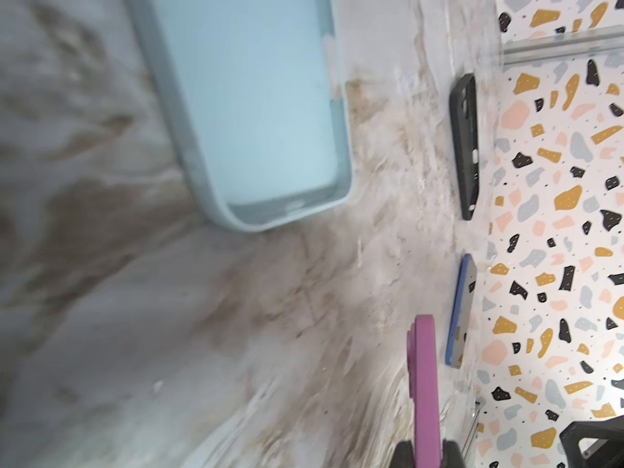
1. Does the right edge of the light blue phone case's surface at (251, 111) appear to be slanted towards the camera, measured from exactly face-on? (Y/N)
N
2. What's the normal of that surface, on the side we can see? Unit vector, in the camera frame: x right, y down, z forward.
[0.76, 0.02, -0.65]
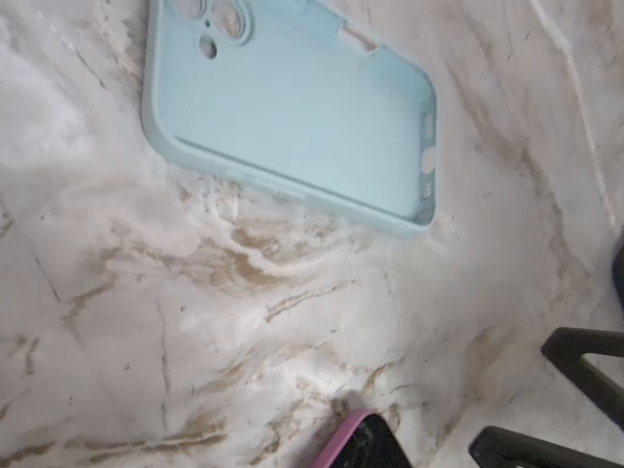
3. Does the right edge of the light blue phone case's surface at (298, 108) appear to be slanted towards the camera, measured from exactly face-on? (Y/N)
N
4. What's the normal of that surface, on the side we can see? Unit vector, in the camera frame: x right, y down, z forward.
[0.68, -0.28, -0.68]
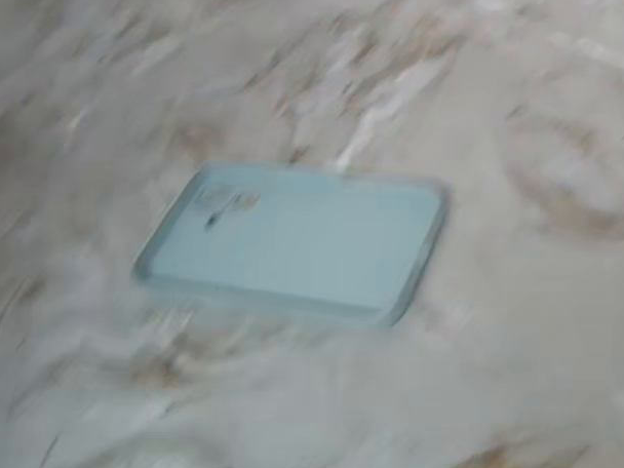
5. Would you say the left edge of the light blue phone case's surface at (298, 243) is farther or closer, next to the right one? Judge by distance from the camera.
farther
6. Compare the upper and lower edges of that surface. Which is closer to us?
lower
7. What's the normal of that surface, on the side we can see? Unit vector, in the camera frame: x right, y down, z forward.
[-0.41, -0.59, -0.69]
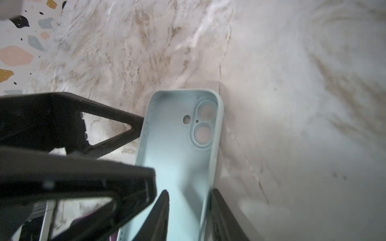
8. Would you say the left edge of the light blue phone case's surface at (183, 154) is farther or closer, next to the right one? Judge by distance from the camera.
farther
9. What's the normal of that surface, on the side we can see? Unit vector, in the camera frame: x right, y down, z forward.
[-0.43, -0.21, -0.88]
